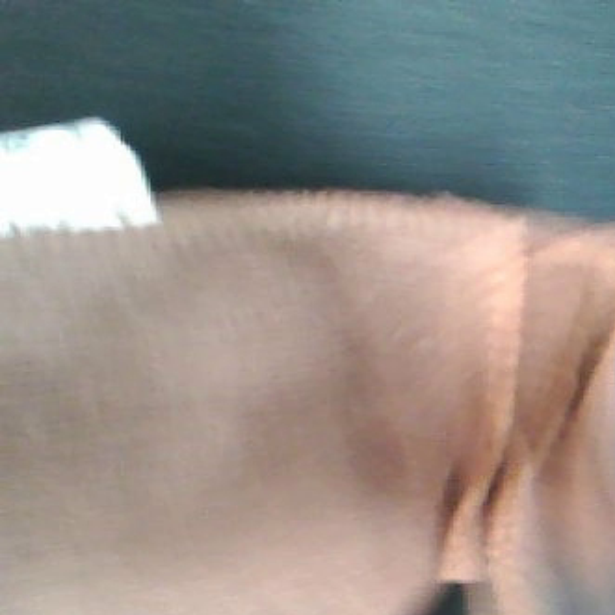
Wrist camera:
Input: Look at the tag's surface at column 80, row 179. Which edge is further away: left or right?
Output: Right.
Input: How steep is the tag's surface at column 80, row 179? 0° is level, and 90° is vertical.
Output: 2 deg.
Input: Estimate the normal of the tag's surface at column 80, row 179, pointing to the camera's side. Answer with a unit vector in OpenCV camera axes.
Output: x=0.37, y=0.09, z=-0.92
